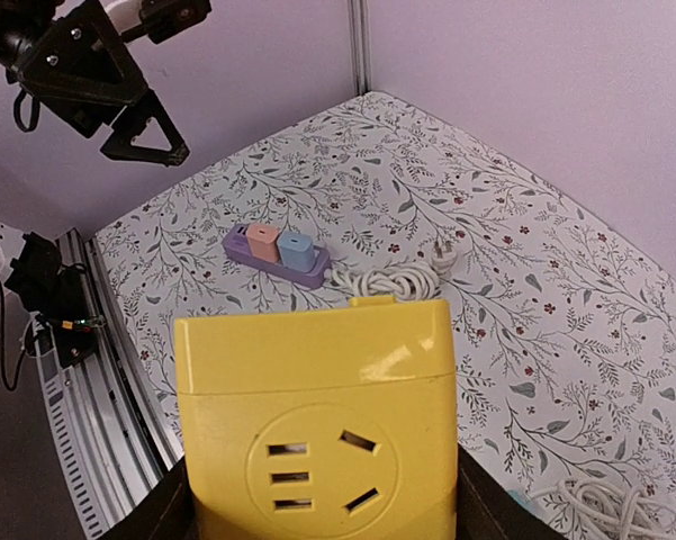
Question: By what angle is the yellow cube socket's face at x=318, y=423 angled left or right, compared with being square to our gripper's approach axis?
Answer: 4° right

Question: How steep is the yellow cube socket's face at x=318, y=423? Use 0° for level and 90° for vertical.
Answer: 32°

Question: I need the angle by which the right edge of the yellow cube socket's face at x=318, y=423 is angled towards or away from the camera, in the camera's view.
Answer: 3° away

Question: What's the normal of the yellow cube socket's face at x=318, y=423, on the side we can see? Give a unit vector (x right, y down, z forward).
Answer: [0.09, -0.12, -0.99]

